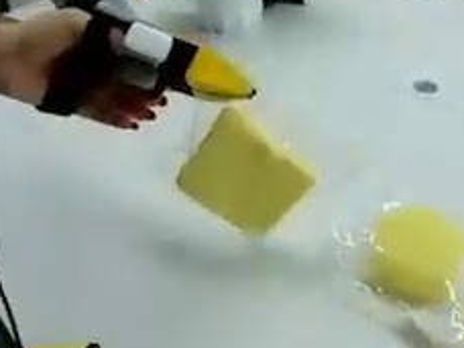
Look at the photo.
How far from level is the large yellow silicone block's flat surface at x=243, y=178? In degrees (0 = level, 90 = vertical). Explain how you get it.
Normal (right, down, forward): (-0.19, 0.40, -0.89)
Up: (-0.14, -0.79, -0.60)
Result: 76°
